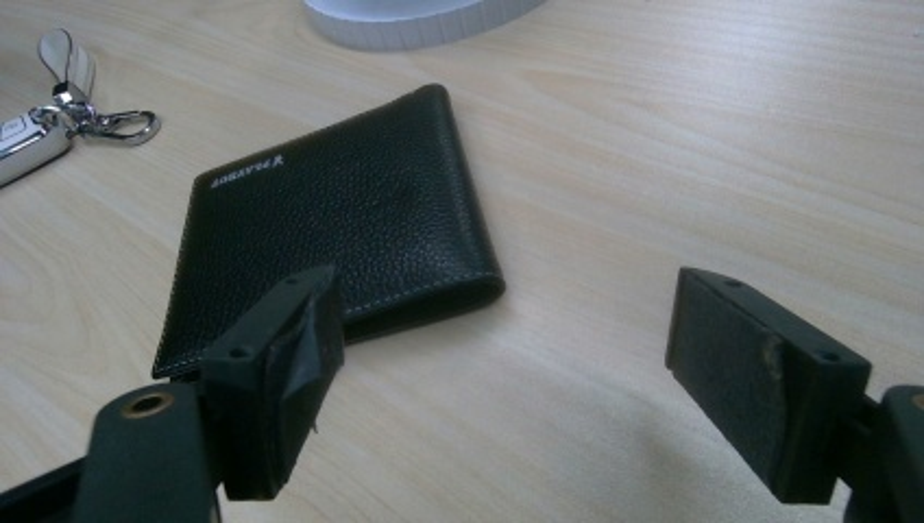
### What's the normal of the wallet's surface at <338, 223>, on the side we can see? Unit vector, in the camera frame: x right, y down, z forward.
(-0.25, -0.52, -0.82)

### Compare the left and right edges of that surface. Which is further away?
Left.

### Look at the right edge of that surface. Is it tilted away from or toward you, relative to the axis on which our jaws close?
Toward.

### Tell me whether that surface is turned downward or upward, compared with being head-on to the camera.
Up.

